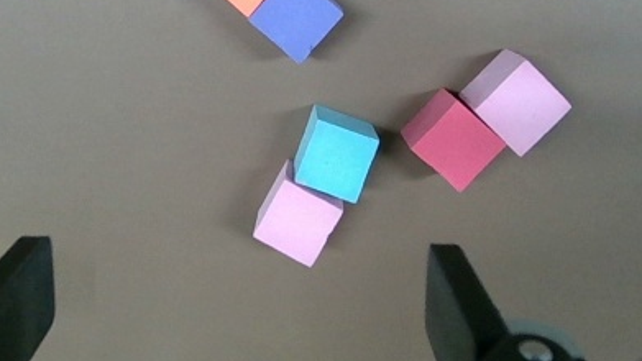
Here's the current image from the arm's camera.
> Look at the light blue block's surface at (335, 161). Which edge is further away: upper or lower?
lower
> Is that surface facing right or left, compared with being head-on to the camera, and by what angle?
right by 4 deg
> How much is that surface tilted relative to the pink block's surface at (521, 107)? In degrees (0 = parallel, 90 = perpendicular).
1 deg
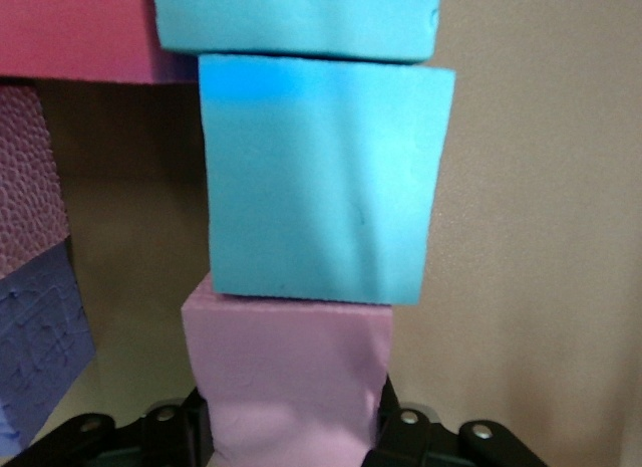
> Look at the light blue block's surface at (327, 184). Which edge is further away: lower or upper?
lower
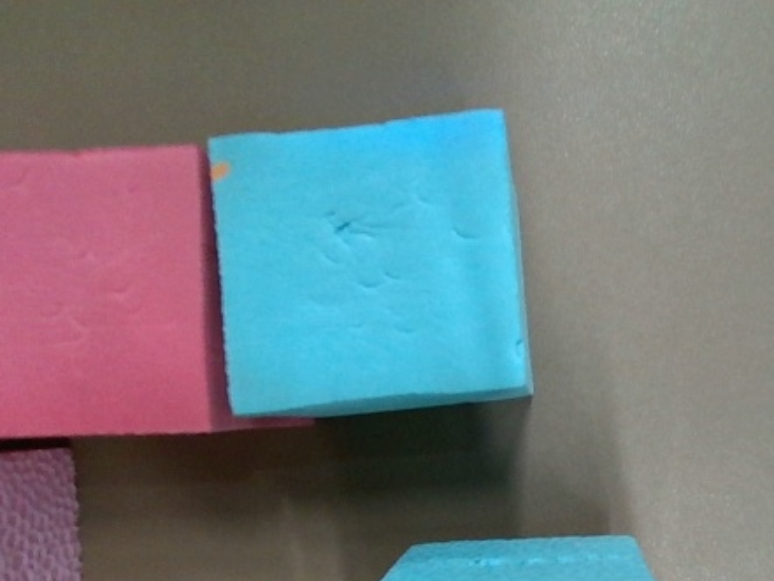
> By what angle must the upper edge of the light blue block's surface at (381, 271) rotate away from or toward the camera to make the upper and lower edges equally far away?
turn it toward the camera by 13 deg
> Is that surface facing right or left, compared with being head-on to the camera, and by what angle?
left by 15 deg
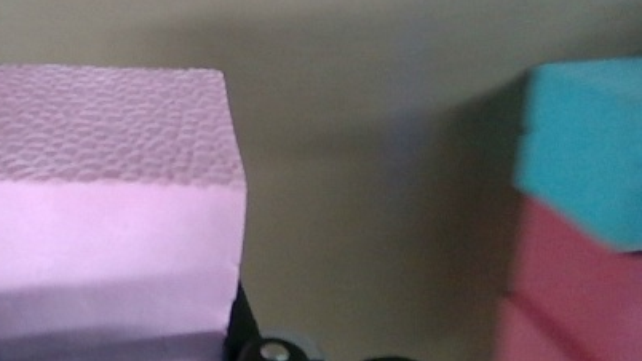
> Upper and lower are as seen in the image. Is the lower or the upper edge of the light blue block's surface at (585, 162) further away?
lower
